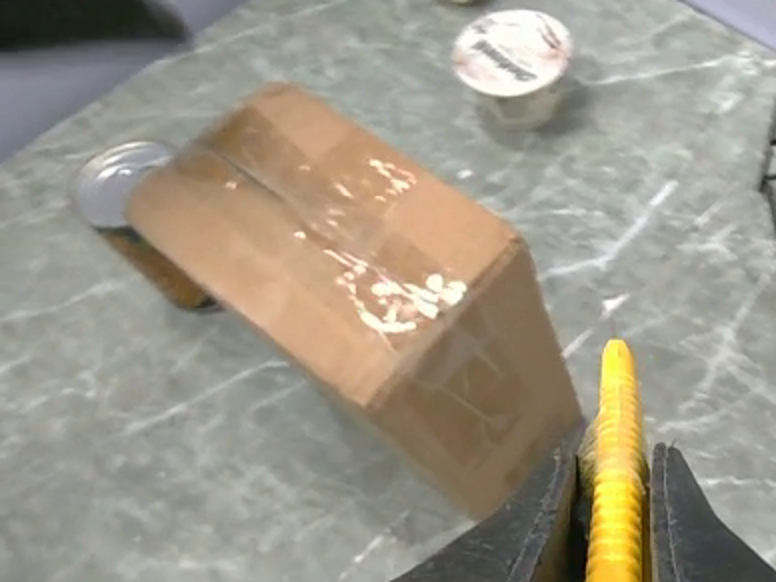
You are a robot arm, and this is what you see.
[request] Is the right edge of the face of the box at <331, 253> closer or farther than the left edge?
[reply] Closer.
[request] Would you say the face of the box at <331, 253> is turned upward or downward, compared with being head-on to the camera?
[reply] Up.
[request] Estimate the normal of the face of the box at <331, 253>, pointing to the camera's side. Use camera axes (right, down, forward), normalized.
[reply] x=-0.32, y=-0.48, z=-0.82
